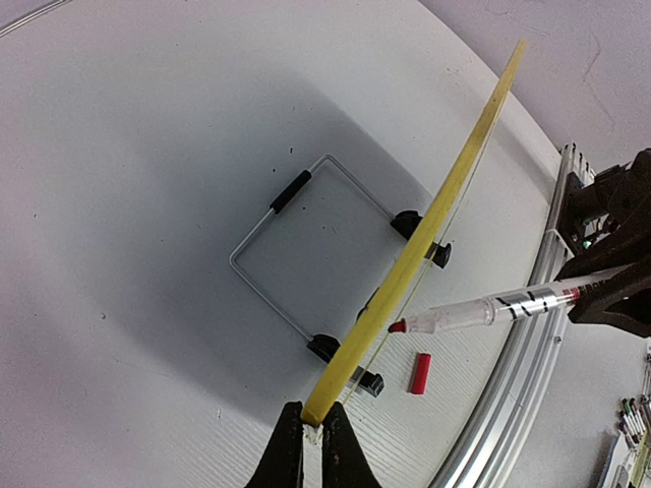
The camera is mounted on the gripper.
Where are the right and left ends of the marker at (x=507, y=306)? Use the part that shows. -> (x=625, y=273) and (x=389, y=330)
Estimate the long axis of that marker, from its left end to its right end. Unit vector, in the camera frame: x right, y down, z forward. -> x=0.99, y=-0.12, z=0.08
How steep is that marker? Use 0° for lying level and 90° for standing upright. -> 20 degrees
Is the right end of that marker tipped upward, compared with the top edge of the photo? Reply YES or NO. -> YES
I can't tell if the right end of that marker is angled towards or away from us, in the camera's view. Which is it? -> away
